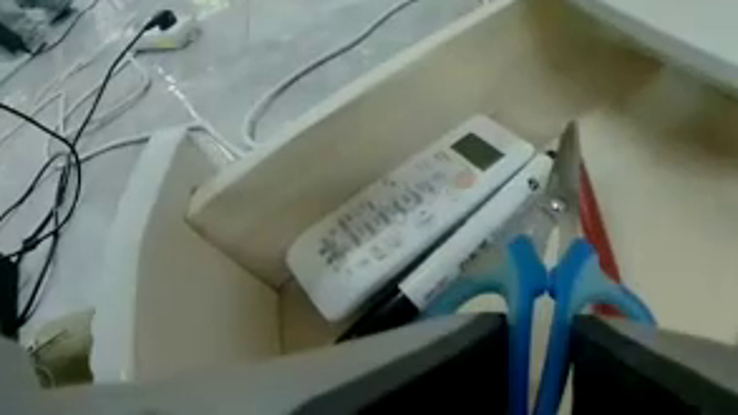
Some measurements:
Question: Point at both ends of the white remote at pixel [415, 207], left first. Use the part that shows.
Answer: [304, 293] and [517, 127]

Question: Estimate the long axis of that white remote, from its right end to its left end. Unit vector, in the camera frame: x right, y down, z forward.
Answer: x=-0.80, y=0.59, z=-0.11

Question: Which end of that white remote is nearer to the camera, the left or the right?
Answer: The left end.

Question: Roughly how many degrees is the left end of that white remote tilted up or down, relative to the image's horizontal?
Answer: 38° down.

